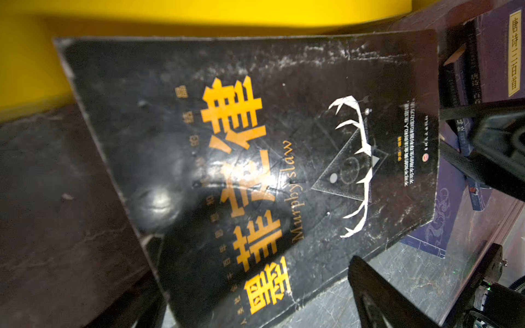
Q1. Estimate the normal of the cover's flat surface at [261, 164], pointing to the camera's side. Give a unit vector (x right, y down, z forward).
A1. (0.46, 0.15, -0.88)

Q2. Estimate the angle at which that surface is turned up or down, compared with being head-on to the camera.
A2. 10° down

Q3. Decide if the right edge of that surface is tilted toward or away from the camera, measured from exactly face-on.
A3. away

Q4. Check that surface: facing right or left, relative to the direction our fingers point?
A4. right

